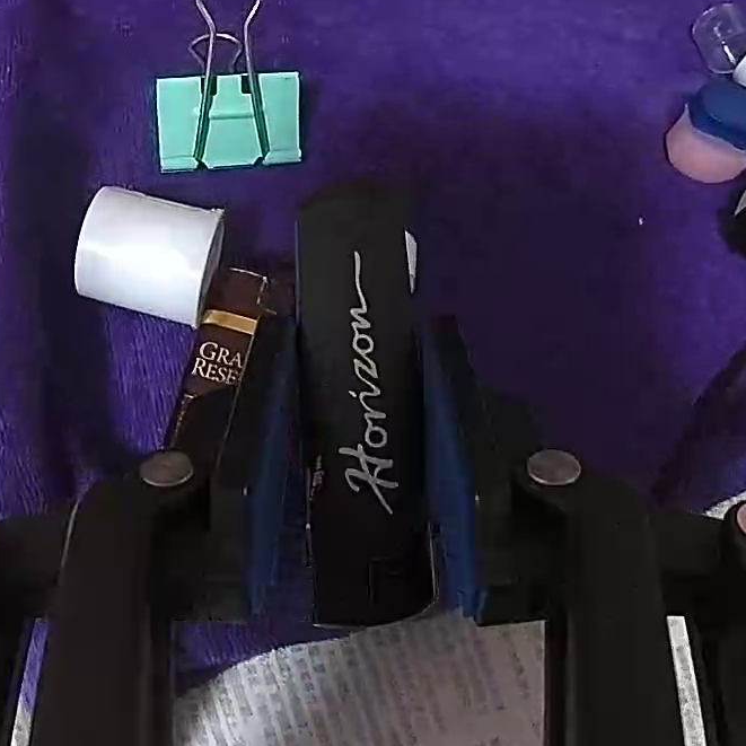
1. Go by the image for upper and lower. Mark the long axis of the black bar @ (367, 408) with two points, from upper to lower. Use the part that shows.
(353, 186) and (382, 627)
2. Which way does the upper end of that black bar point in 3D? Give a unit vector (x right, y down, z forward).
x=-0.07, y=-0.97, z=0.25
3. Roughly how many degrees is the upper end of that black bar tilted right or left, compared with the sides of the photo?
left by 4°
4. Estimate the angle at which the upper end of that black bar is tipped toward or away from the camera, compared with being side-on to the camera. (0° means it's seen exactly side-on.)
away by 13°
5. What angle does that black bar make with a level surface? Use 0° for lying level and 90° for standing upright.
0°
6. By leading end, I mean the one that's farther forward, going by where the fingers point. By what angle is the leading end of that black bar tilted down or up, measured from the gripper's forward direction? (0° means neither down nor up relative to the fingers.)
up by 43°
